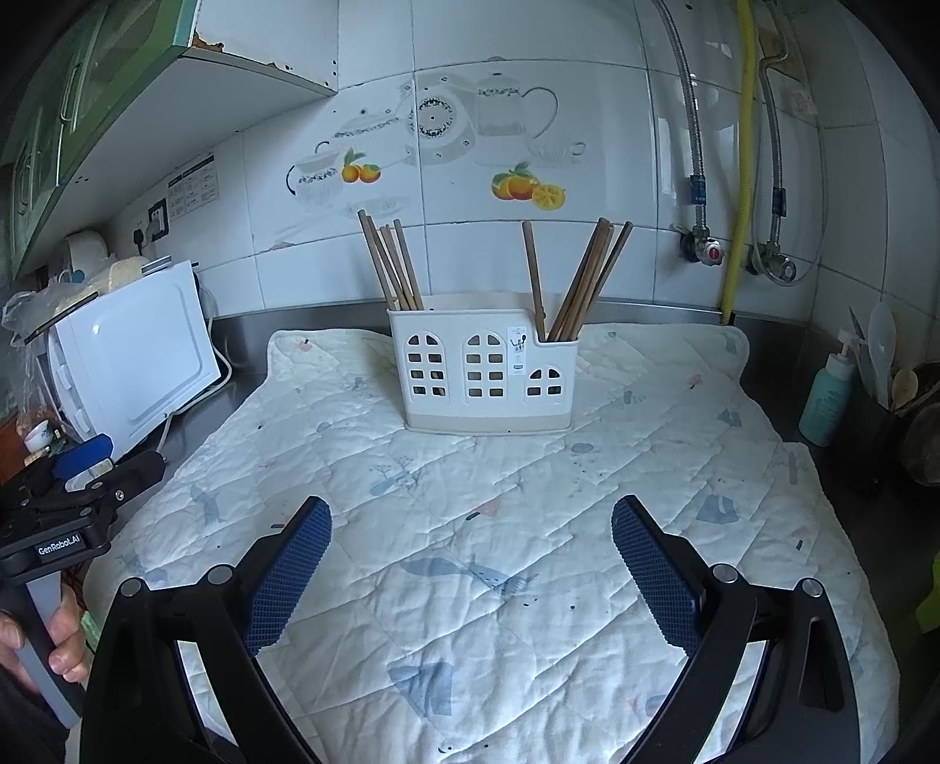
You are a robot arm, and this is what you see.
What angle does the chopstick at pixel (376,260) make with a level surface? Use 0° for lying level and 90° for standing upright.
80 degrees

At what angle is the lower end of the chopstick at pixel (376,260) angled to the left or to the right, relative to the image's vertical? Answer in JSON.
{"direction": "right", "degrees": 18}

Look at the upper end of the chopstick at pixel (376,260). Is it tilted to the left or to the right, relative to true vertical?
left

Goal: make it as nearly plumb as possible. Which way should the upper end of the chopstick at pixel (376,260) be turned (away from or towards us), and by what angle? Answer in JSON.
{"turn": "away", "degrees": 1}

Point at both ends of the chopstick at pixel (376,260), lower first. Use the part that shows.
(392,310) and (360,210)

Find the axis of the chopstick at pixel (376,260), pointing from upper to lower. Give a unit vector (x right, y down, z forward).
x=0.22, y=0.84, z=0.50

